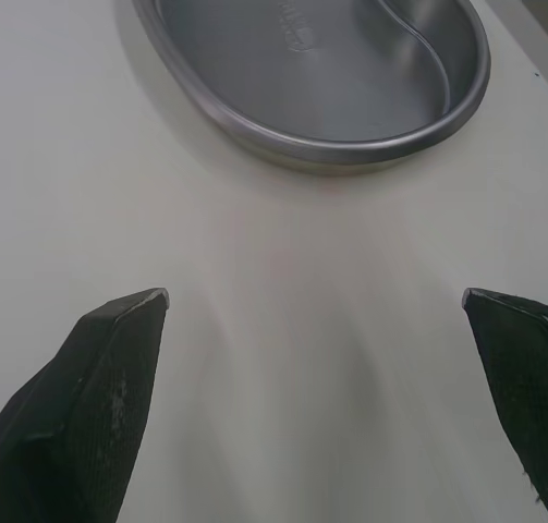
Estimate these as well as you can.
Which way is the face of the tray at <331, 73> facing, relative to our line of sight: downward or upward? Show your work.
Normal (right, down, forward): x=0.01, y=-0.34, z=-0.94
Result: upward

